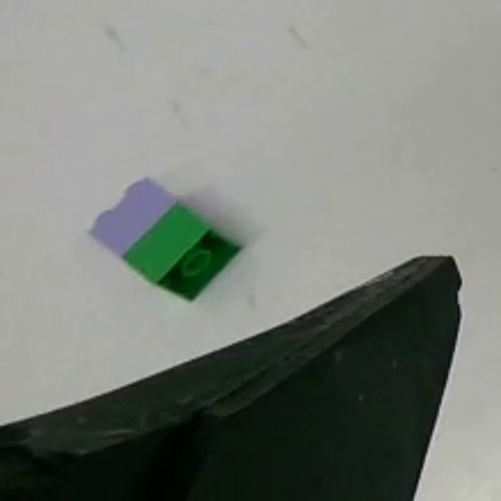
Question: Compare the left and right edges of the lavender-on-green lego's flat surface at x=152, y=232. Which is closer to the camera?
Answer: Right

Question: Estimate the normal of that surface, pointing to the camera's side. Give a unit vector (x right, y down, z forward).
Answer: [-0.40, -0.30, -0.87]

